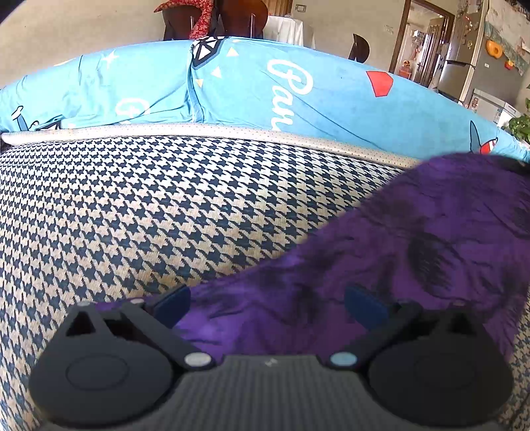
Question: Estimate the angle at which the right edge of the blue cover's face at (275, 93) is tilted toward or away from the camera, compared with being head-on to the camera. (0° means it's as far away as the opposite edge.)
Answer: away by 3°

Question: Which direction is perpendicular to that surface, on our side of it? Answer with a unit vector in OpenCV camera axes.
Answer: (0.02, 0.38, -0.92)

